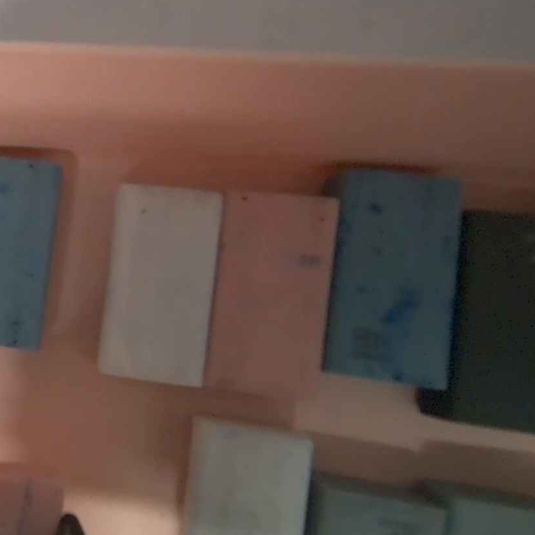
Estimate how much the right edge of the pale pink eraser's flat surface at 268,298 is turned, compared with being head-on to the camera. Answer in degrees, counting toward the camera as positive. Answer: -22
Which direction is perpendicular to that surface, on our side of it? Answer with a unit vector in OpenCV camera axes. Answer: (0.38, -0.02, -0.93)
